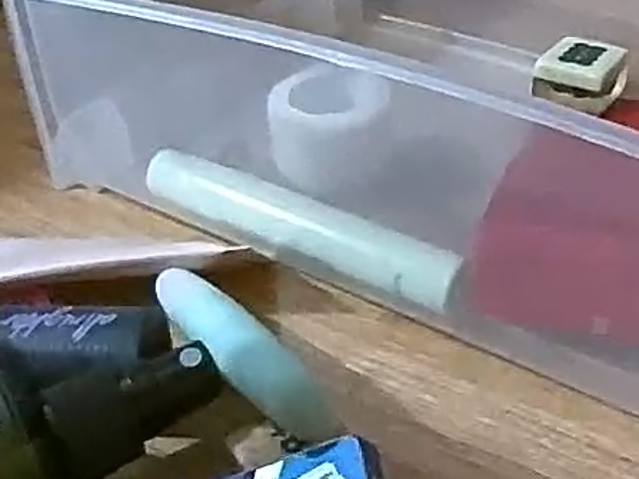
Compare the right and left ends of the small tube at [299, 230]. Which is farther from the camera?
left
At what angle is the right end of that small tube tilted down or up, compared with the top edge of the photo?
down by 22 degrees
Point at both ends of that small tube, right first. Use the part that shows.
[452, 293] and [147, 168]
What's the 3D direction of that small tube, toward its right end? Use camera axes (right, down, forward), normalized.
x=0.78, y=0.32, z=-0.53
